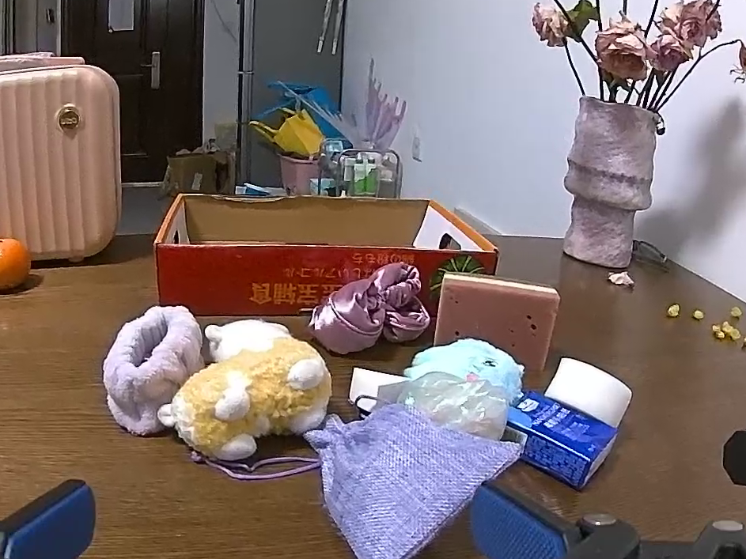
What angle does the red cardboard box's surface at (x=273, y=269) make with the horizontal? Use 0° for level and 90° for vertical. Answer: 88°.
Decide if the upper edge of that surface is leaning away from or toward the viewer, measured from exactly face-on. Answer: Toward the viewer.
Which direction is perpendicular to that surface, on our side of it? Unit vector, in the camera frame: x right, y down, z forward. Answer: (0.20, 0.38, -0.90)
